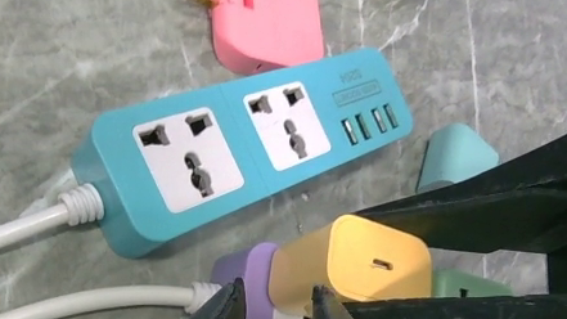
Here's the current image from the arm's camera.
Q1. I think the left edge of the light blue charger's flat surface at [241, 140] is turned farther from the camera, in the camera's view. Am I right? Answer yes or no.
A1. no

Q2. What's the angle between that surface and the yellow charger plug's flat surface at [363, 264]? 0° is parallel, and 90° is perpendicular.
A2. 6 deg

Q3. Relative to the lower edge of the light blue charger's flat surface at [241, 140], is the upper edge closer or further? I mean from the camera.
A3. further

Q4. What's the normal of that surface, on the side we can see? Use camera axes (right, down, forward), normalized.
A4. [0.54, -0.32, -0.78]

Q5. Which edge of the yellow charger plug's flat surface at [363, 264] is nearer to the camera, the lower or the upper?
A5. the lower edge

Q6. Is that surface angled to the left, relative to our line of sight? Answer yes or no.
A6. no

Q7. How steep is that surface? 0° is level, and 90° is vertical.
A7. 5 deg

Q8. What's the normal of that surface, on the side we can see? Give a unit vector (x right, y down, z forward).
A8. [0.45, -0.34, -0.82]

